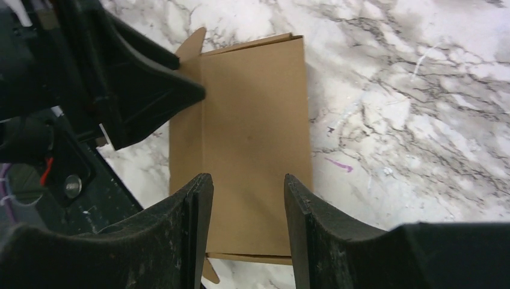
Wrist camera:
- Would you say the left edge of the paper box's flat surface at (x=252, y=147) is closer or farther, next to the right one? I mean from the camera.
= Farther.
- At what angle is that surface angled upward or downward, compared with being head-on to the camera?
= Upward by 5 degrees.
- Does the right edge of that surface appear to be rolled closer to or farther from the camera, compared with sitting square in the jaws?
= Closer to the camera.
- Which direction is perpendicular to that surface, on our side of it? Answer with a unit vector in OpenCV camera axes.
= x=-0.28, y=-0.09, z=-0.95
